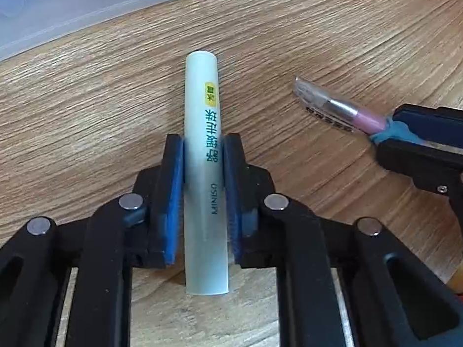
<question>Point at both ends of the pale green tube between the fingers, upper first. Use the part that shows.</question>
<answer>[202, 50] and [205, 295]</answer>
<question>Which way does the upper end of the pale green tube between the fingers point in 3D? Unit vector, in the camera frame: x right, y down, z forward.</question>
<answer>[-0.05, -0.98, 0.22]</answer>
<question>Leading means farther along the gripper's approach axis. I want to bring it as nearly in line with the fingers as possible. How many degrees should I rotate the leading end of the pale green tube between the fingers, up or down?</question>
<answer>turn it 42 degrees down</answer>
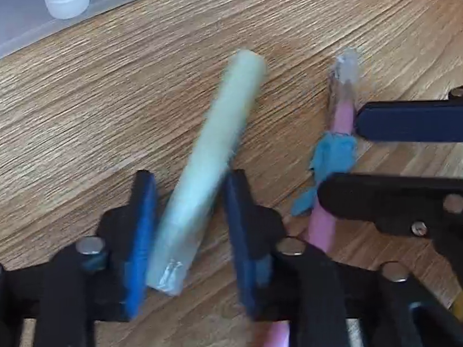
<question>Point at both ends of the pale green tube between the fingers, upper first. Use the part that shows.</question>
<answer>[251, 51] and [155, 288]</answer>
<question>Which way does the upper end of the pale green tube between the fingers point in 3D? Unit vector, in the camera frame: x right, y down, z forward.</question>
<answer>[0.31, -0.87, 0.38]</answer>
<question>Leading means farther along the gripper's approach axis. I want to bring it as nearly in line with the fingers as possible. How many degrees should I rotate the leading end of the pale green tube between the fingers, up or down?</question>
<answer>turn it 40 degrees down</answer>
